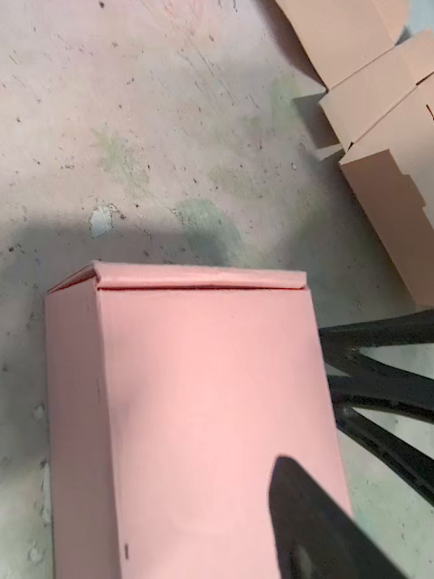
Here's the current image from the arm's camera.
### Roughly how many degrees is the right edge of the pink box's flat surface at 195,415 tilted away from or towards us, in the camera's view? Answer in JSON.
{"direction": "away", "degrees": 40}

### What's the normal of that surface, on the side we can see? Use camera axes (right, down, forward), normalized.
(0.67, -0.17, -0.72)

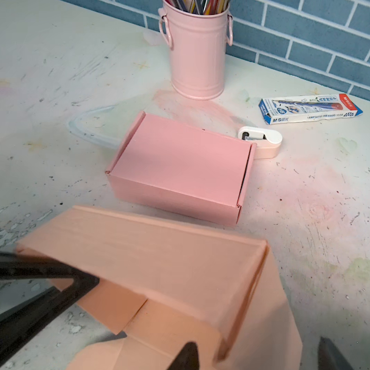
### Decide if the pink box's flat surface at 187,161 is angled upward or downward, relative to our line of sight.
up

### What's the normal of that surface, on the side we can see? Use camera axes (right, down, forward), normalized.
(-0.05, -0.60, -0.80)

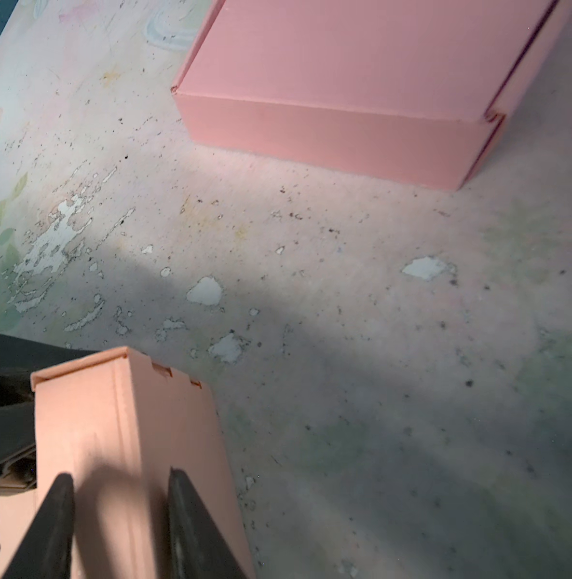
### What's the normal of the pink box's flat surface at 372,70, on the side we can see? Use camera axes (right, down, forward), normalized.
(-0.11, -0.29, -0.95)

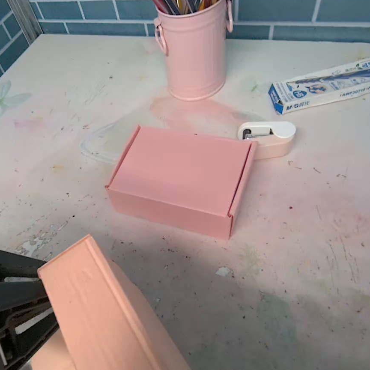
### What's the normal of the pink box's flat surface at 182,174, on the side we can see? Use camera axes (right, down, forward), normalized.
(-0.09, -0.62, -0.78)

